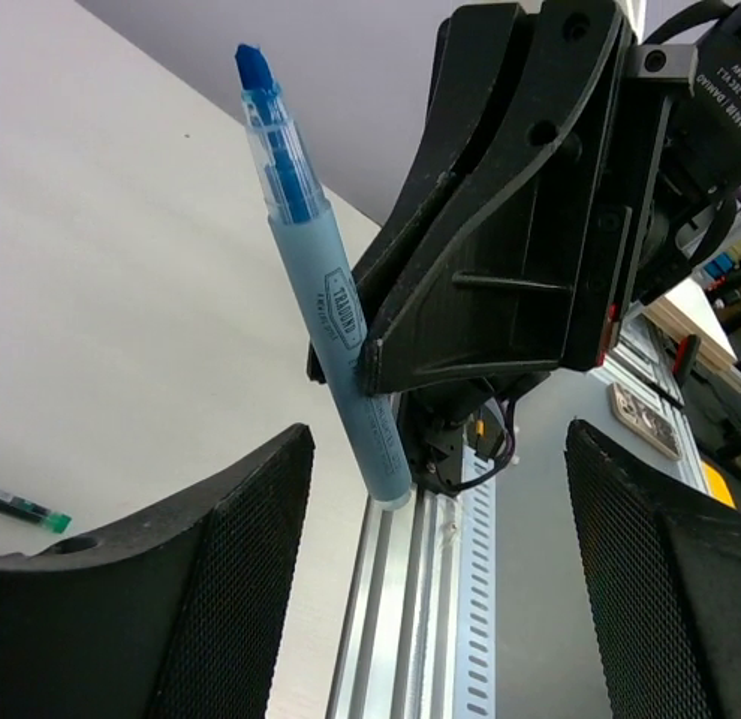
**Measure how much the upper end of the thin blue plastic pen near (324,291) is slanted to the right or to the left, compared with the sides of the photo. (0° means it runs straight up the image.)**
left by 18 deg

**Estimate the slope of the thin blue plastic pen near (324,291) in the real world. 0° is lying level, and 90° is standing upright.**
42 deg

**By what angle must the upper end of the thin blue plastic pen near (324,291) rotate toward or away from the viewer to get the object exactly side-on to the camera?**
turn it away from the viewer by 32 deg

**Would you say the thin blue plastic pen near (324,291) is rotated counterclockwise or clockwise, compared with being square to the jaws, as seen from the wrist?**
CCW

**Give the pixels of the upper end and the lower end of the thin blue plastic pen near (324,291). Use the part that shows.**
(245,44) and (395,508)

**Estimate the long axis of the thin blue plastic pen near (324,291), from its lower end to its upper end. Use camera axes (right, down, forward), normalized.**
[-0.23, -0.79, -0.58]

